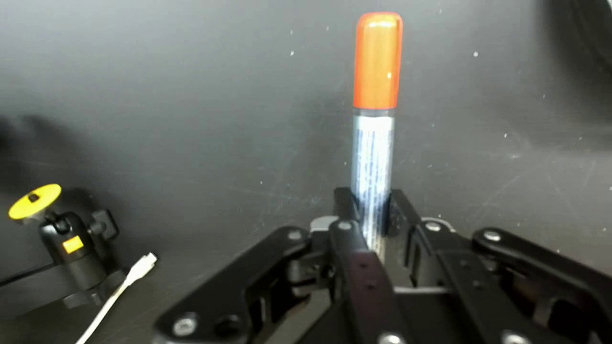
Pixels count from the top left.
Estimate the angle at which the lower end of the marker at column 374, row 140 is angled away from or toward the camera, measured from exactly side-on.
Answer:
15 deg away from the camera.
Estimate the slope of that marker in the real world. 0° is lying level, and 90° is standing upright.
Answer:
2 deg.
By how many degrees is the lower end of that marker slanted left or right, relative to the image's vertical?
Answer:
2 deg left.
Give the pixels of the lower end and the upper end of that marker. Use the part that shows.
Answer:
column 369, row 259 and column 380, row 12
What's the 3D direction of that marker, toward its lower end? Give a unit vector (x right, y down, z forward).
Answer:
(0.02, 0.95, 0.32)
